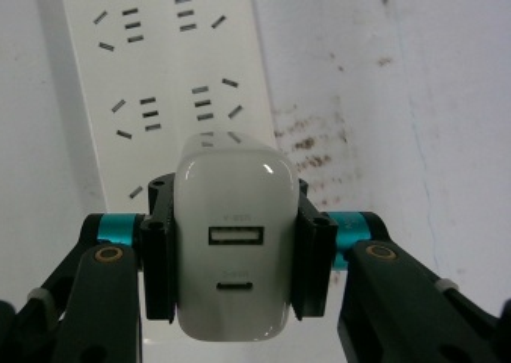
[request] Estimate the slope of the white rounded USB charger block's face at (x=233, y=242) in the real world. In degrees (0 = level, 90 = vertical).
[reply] 8 deg
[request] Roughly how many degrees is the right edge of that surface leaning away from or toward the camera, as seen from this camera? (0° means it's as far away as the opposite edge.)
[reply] away from the camera by 8 deg
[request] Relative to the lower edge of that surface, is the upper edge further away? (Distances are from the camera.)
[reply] nope
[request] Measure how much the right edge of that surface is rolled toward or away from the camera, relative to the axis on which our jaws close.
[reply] 0 deg
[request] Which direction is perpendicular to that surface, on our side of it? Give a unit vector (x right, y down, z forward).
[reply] (0.20, 0.21, -0.96)
